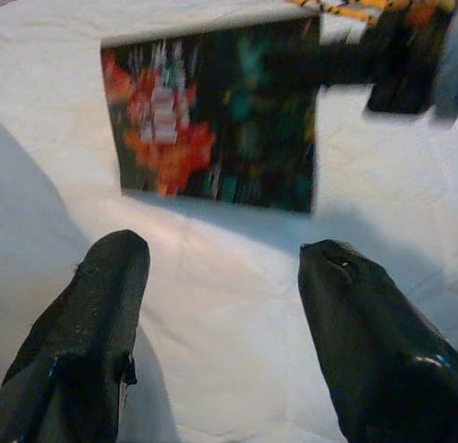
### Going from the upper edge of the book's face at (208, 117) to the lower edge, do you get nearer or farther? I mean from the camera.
Farther

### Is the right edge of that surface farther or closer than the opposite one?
Closer

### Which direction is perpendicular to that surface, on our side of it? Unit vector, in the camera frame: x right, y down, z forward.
x=-0.43, y=0.43, z=-0.79

